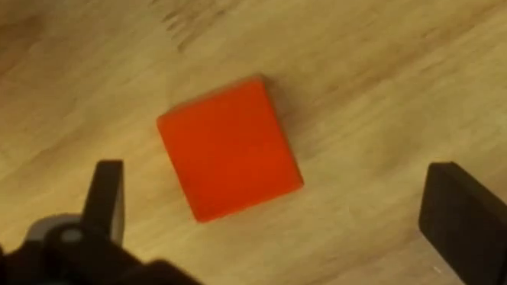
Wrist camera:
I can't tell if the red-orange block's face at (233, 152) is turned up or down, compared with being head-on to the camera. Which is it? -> down
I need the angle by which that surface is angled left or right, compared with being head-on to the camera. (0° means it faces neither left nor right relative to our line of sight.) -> 3 degrees left
